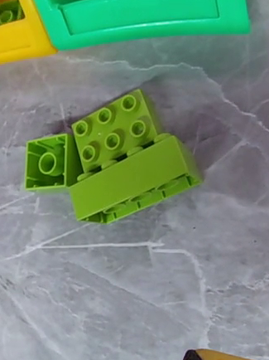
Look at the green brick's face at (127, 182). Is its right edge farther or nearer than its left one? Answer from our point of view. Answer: Nearer
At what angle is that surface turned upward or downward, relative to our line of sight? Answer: 10 degrees up
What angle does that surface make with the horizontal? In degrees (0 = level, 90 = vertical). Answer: 1 degree
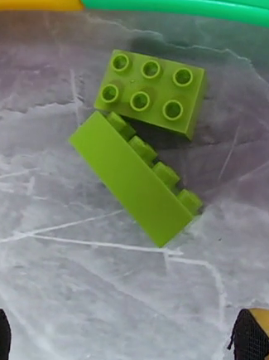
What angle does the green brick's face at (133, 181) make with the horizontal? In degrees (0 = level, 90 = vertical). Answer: 3 degrees
